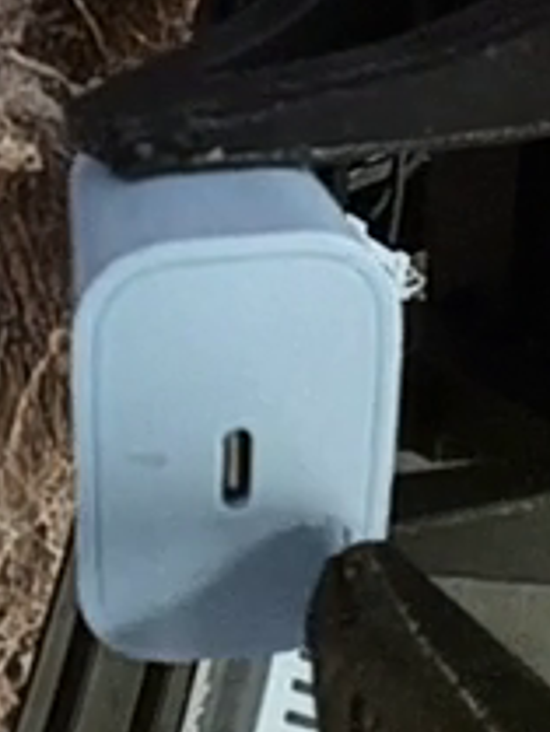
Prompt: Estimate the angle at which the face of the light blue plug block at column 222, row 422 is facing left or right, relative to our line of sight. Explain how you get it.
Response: Normal (right, down, forward): [0.18, 0.42, -0.89]
Result: Right by 9°.

